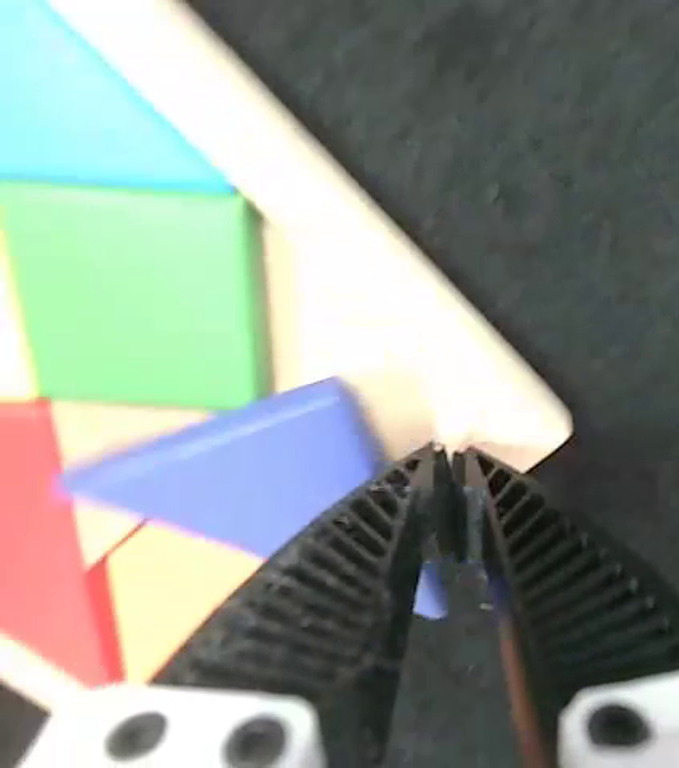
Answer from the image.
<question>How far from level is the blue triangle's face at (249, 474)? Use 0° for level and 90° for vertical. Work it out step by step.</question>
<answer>Normal (right, down, forward): (-0.18, 0.44, -0.88)
Up: (-0.18, 0.41, -0.89)
Result: 2 deg</answer>
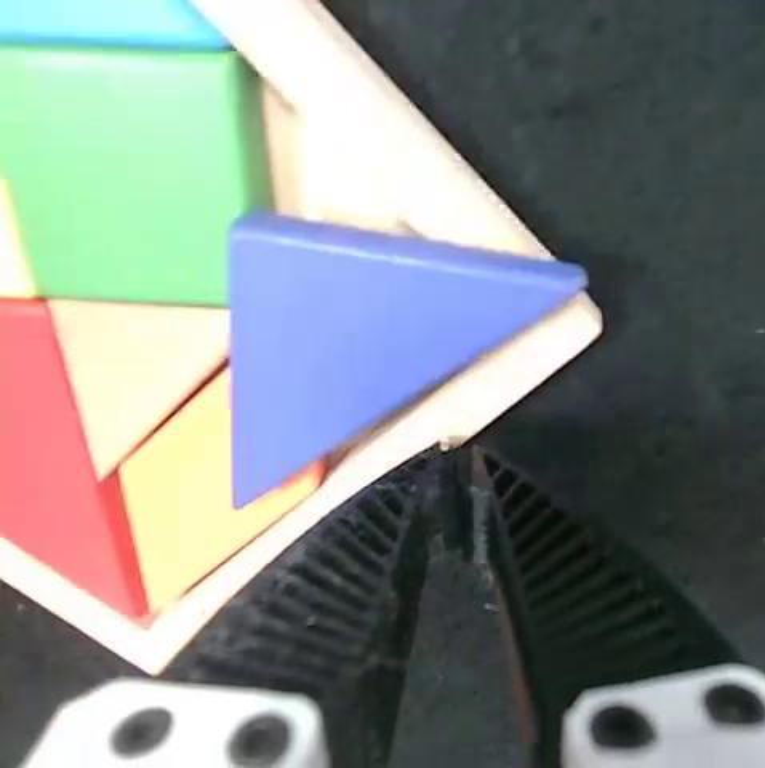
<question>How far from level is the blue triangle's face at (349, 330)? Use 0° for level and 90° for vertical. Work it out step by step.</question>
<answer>Normal (right, down, forward): (-0.18, 0.52, -0.83)
Up: (-0.17, 0.47, -0.86)
Result: 3 deg</answer>
